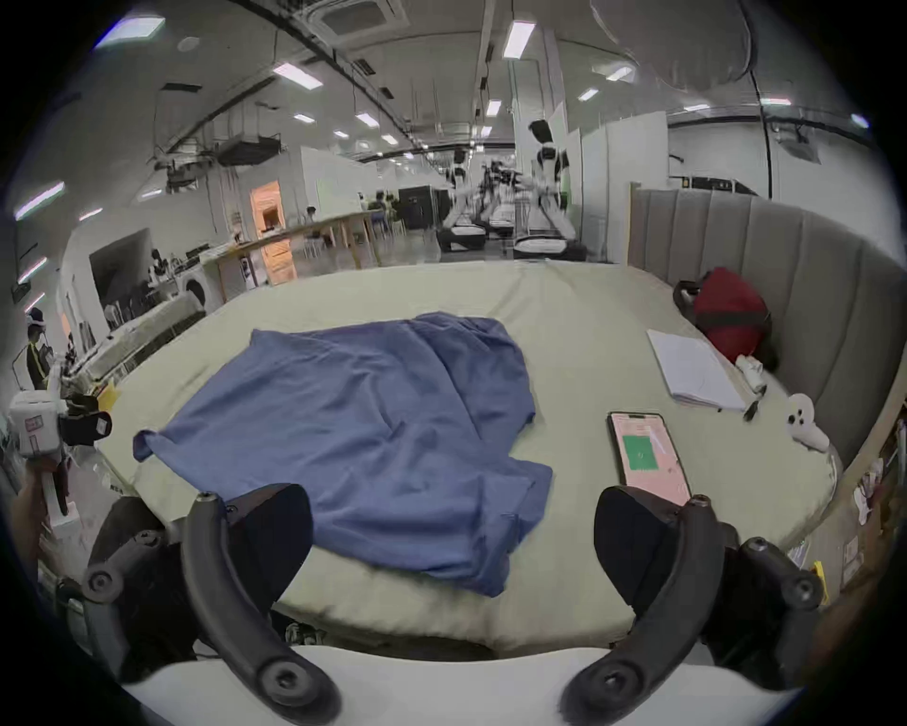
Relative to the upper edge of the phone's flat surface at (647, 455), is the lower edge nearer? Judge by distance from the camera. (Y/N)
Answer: Y
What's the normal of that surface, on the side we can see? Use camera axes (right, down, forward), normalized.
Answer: x=-0.07, y=-0.83, z=-0.55
